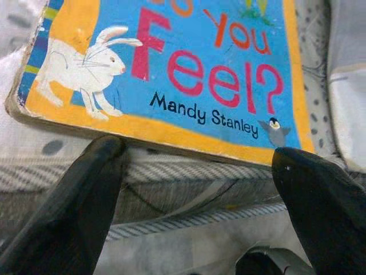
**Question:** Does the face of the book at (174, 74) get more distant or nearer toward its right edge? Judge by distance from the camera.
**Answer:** more distant

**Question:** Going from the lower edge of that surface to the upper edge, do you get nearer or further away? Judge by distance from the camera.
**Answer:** further away

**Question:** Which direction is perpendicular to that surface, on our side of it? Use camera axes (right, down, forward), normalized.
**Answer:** (0.45, -0.27, -0.85)

